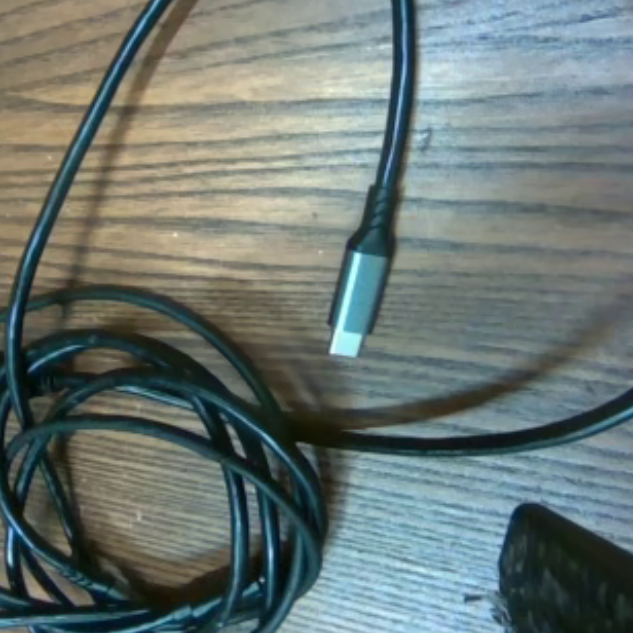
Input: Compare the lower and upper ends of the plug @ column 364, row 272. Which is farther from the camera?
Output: Lower
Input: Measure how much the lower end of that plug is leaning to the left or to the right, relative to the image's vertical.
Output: 15° left
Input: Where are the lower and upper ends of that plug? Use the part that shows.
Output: column 341, row 356 and column 386, row 187
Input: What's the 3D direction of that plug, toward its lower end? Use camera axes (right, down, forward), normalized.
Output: x=-0.23, y=0.93, z=0.29
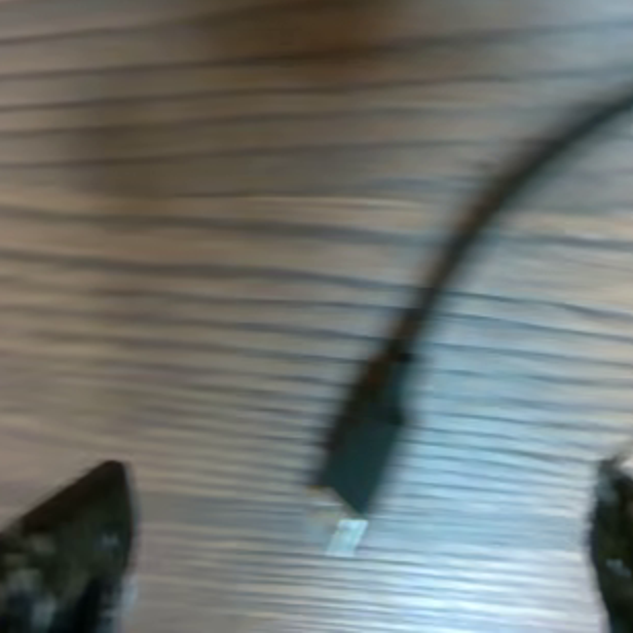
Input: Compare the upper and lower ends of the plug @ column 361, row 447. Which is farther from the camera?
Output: Lower
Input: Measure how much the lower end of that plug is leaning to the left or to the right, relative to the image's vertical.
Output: 18° left
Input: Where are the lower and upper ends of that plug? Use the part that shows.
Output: column 326, row 553 and column 394, row 348
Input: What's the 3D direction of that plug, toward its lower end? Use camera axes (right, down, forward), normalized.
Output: x=-0.22, y=0.84, z=0.50
